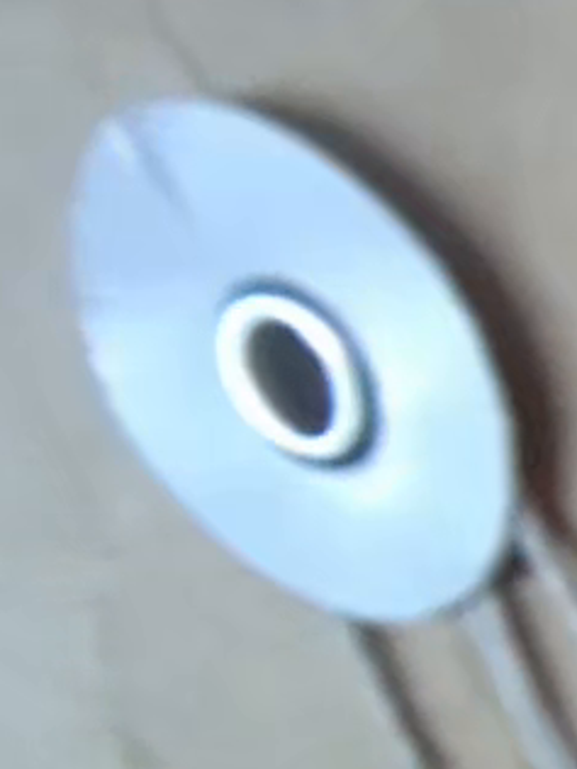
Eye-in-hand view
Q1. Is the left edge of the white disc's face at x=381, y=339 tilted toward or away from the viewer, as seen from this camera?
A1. Away.

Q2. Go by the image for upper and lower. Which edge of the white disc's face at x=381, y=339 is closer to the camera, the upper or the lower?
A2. Upper.

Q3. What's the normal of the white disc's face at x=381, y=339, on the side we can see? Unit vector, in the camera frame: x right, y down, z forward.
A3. x=-0.75, y=0.26, z=-0.61

